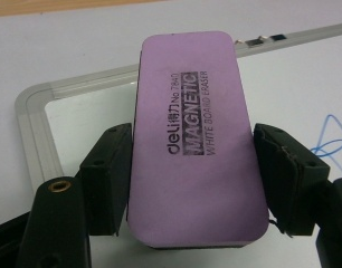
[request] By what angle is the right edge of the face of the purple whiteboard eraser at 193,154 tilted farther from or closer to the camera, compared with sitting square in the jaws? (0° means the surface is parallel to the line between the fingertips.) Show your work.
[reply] Normal (right, down, forward): [-0.01, -0.47, -0.88]
Line between the fingertips: [1.00, 0.00, 0.00]
Result: closer by 1°
